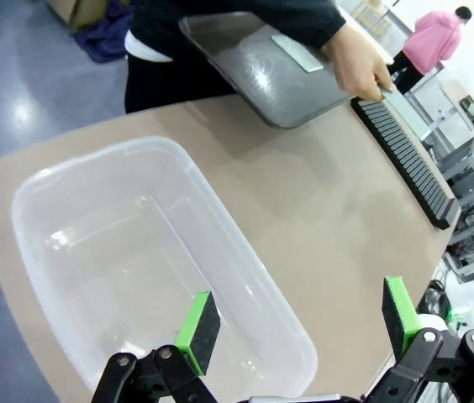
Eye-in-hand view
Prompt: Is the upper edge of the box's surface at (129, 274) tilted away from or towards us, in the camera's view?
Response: away

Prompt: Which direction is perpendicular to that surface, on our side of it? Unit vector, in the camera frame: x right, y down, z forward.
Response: (0.43, -0.45, -0.78)

